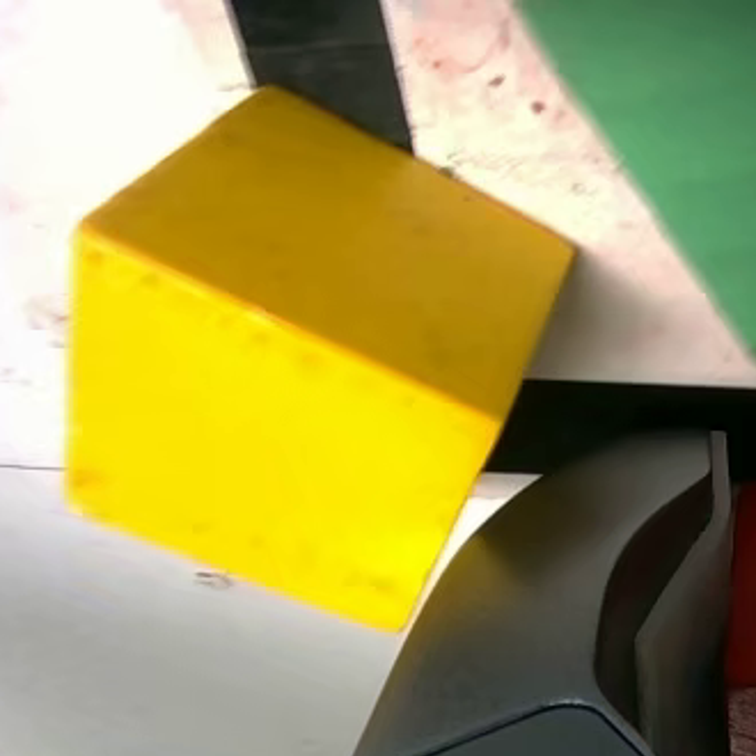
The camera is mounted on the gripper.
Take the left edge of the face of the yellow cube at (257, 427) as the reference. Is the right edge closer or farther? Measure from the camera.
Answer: closer
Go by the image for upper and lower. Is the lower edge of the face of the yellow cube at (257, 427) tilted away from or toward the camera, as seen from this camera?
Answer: away from the camera
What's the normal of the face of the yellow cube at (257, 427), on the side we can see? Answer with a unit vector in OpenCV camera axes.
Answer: x=-0.38, y=0.46, z=-0.80
